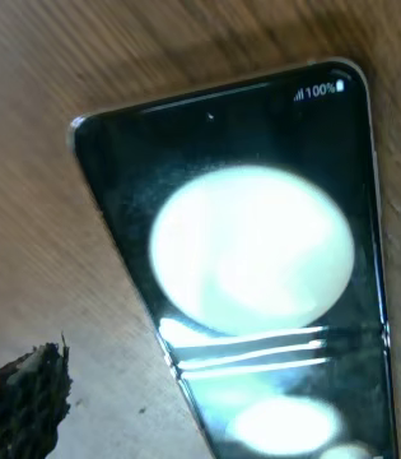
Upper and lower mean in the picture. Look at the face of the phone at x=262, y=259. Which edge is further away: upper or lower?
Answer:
lower
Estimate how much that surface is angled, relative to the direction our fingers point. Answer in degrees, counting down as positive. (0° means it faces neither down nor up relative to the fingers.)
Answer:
3
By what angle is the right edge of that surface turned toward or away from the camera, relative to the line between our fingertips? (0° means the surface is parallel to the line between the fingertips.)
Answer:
0°
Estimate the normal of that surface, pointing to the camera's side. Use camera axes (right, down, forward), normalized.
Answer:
[-0.15, 0.48, -0.86]
